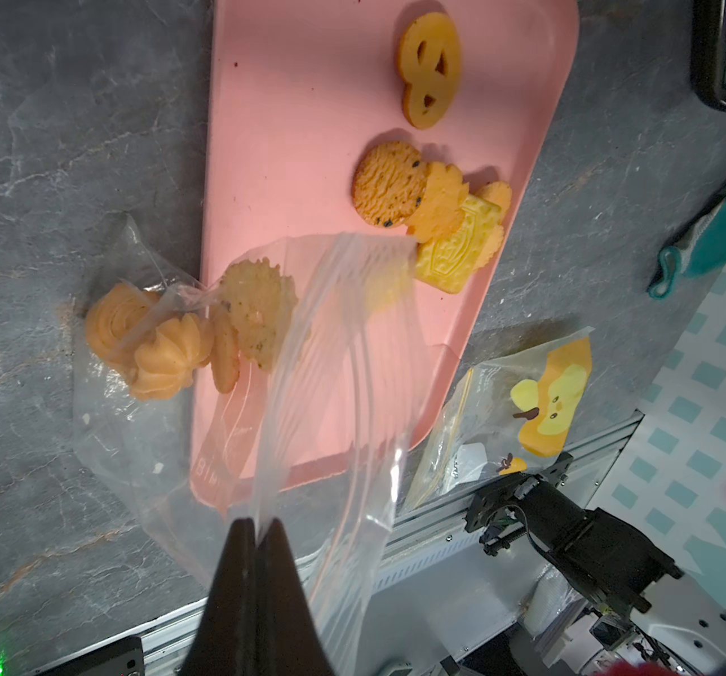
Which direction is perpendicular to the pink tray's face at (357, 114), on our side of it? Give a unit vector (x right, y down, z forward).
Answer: x=0.61, y=0.45, z=-0.65
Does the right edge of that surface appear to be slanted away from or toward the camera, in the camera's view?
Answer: Away
